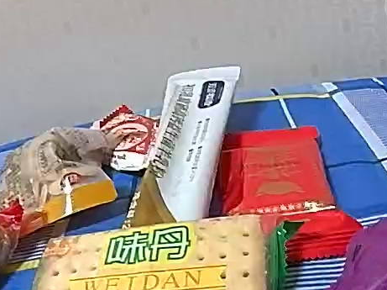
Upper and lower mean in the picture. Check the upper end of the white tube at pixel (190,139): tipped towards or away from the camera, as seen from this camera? away
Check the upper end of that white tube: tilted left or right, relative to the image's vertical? right
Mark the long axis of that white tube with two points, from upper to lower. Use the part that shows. (208,59) and (172,219)
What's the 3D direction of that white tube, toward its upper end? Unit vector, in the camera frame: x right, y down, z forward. [0.12, -0.56, 0.82]
